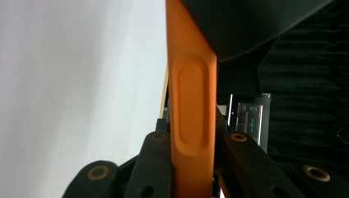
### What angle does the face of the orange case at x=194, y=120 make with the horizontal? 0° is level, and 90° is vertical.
75°.

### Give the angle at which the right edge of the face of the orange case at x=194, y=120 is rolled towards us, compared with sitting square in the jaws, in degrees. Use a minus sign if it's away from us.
1

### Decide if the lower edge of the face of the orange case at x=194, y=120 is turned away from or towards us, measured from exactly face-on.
Away.

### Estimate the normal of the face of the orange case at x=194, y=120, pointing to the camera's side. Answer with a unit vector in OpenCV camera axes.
x=0.00, y=0.27, z=-0.96

